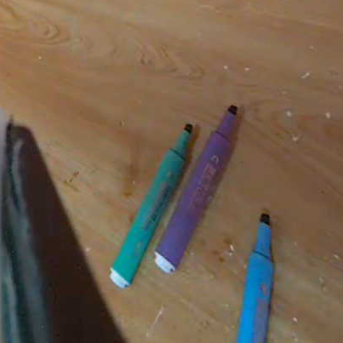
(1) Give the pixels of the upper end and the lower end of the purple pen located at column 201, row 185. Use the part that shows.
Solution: column 237, row 106 and column 162, row 269
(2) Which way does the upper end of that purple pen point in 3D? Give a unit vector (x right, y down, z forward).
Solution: [0.52, -0.85, 0.14]
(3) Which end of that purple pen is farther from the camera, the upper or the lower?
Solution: The upper end.
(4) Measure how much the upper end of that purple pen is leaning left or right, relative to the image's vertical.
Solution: Right by 25 degrees.
